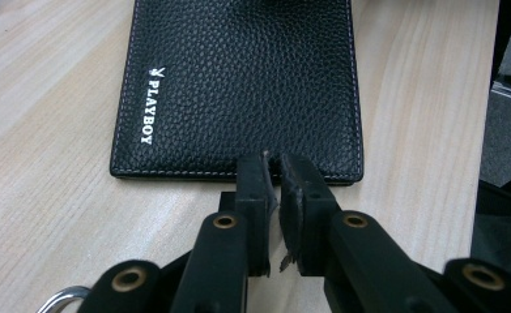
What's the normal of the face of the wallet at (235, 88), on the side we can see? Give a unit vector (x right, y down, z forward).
x=0.07, y=-0.32, z=-0.94
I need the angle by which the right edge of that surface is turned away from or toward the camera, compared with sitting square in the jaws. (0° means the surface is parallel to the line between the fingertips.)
3° away from the camera
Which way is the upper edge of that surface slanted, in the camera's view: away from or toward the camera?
away from the camera
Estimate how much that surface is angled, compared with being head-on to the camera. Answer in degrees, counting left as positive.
-1
